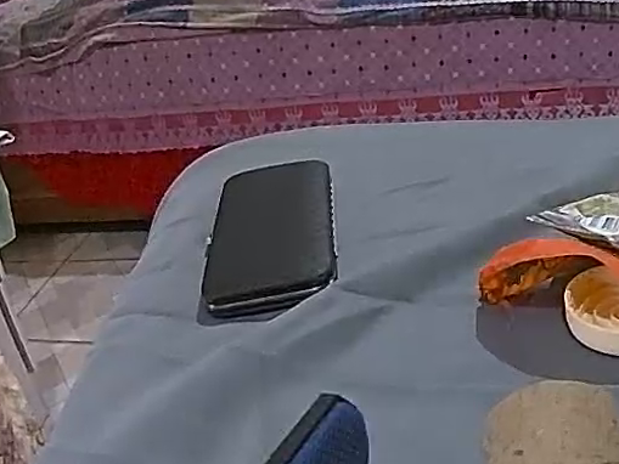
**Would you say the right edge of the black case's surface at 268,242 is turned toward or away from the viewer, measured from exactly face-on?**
Toward

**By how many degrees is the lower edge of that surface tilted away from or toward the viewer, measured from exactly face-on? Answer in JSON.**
{"direction": "toward", "degrees": 59}

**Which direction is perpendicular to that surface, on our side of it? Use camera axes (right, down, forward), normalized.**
x=-0.20, y=-0.84, z=-0.51

